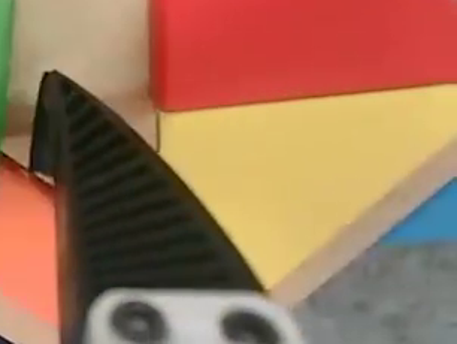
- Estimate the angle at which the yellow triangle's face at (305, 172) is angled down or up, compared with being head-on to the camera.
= down by 39°
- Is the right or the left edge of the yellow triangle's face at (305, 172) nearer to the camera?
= left
